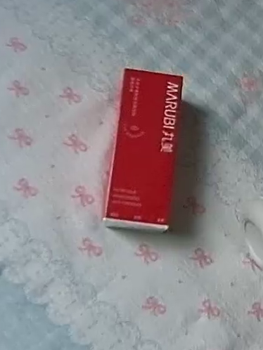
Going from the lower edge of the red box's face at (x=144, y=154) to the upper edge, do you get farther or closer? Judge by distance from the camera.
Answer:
farther
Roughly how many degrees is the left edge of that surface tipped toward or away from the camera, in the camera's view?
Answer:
toward by 7 degrees
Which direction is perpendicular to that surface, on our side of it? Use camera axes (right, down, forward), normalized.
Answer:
(0.09, -0.19, -0.98)
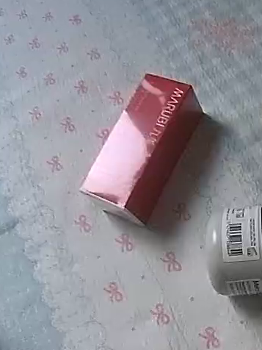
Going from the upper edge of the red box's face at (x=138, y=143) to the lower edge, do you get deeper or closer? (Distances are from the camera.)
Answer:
closer
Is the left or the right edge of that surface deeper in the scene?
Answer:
left
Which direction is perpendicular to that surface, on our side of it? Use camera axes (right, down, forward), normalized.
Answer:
(-0.35, -0.38, -0.86)
